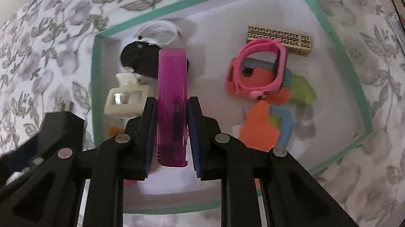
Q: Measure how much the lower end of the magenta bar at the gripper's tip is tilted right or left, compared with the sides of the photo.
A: left by 2 degrees
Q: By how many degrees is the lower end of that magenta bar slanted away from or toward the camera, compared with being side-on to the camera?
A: 0 degrees
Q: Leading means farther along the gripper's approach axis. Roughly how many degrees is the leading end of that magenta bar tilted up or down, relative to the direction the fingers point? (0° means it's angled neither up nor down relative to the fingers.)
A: up by 59 degrees
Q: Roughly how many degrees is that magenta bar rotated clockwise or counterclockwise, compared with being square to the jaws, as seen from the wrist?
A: clockwise by 2 degrees
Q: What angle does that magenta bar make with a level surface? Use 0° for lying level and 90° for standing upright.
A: 10 degrees
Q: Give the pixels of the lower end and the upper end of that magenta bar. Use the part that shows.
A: x=170, y=166 and x=174, y=48
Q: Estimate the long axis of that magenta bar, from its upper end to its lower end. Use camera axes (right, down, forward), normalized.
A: (-0.01, 1.00, 0.03)
